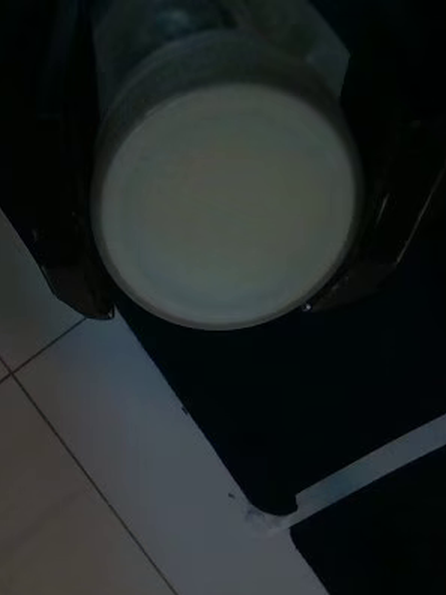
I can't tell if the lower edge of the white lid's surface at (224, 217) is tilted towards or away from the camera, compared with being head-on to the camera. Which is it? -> Away
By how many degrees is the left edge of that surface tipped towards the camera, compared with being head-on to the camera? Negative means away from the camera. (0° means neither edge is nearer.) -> 7
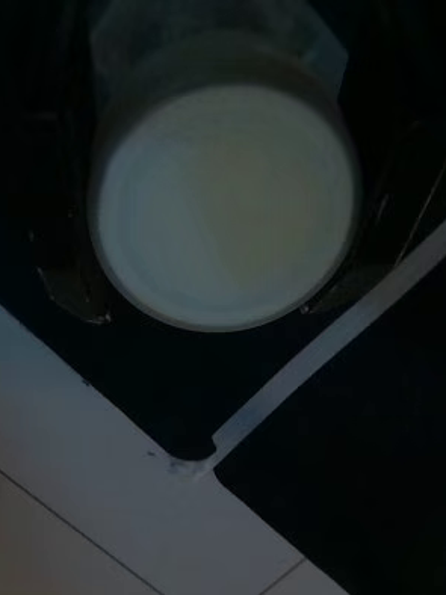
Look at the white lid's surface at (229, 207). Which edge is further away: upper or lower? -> Lower
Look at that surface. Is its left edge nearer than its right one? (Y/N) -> Y
